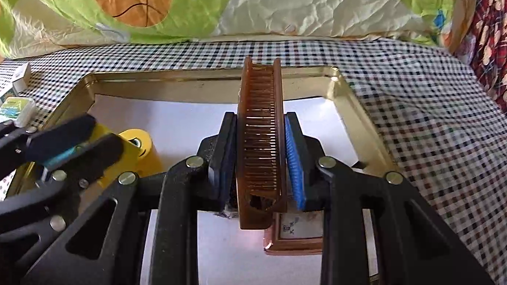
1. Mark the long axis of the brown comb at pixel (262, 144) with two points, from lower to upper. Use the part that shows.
(263, 230) and (261, 57)
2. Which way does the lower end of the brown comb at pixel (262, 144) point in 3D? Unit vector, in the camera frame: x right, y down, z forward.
[-0.01, 0.93, -0.37]
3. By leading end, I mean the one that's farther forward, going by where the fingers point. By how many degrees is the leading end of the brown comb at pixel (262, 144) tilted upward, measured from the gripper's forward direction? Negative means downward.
33
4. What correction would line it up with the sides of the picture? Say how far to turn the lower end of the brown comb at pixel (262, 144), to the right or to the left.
Turn it 1° to the left
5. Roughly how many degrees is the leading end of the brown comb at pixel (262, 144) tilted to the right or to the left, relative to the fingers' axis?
0°
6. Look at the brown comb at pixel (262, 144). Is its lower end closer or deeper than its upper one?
Closer
